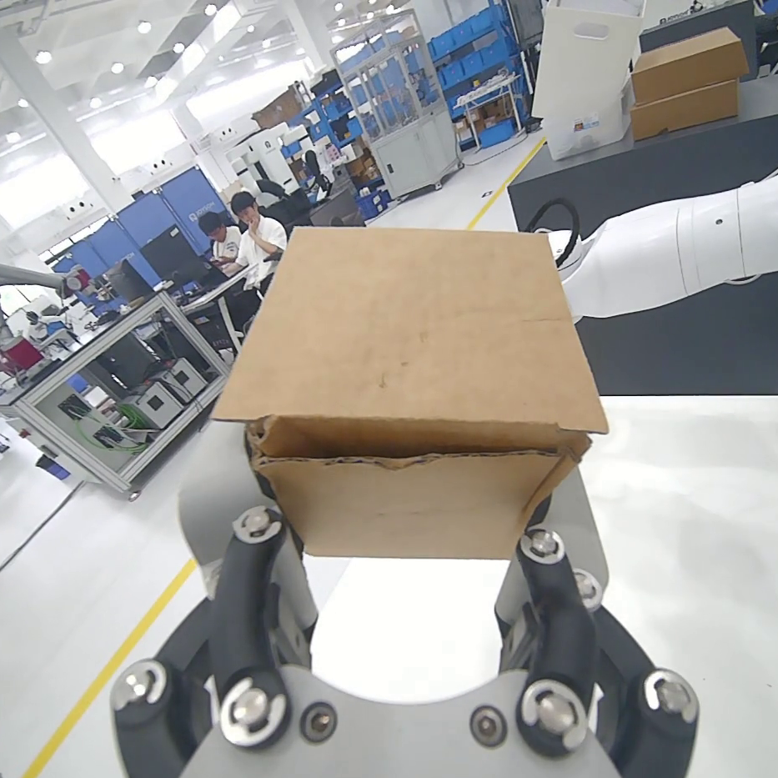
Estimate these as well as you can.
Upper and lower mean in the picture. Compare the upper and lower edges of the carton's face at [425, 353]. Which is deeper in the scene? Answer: Upper
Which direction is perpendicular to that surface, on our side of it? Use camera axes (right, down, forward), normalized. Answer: [-0.05, -0.66, -0.75]
